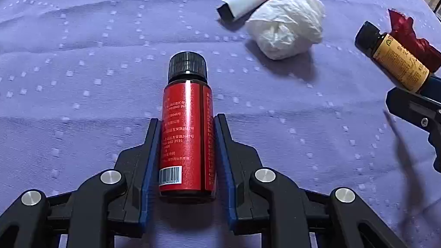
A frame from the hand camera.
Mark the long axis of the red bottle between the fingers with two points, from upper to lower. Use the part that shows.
<188, 51> and <185, 199>

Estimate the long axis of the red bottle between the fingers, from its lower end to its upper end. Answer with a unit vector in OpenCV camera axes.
[-0.04, -0.92, 0.40]

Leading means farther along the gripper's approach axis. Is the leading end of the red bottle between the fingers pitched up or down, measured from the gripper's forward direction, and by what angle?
38 deg up

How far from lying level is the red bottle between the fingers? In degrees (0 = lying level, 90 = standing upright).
2 deg

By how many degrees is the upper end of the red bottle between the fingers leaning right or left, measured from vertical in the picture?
1 deg right

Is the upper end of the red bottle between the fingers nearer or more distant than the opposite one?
more distant

